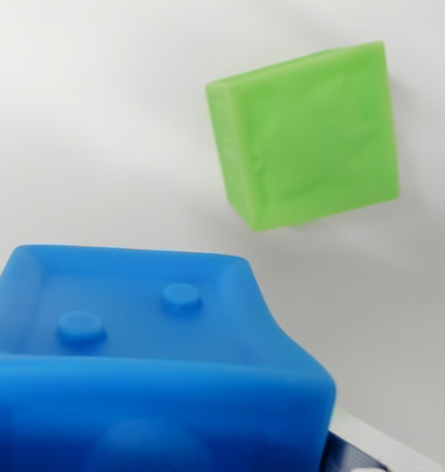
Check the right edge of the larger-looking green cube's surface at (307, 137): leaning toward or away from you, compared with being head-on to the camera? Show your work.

Normal (right, down, forward): [0.16, 0.27, -0.95]
Result: away from me

